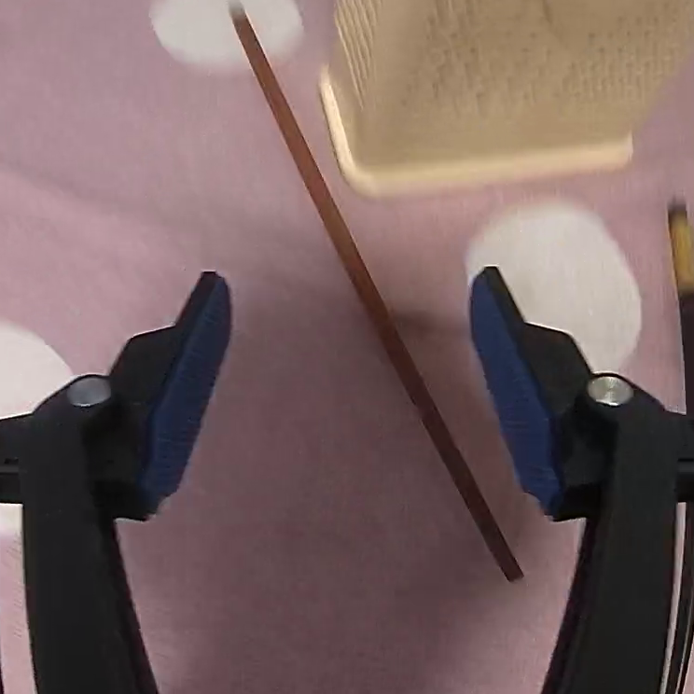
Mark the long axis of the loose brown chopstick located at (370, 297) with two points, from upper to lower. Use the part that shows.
(232, 3) and (516, 580)
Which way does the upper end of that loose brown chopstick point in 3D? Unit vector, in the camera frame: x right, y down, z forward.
x=-0.40, y=-0.88, z=0.26
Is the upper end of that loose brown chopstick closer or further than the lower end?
further
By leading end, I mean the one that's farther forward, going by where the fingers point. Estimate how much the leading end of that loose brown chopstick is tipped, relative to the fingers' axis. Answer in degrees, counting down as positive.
-37
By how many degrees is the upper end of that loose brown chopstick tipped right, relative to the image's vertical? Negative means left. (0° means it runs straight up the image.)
-26
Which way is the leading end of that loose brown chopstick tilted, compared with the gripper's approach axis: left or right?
left
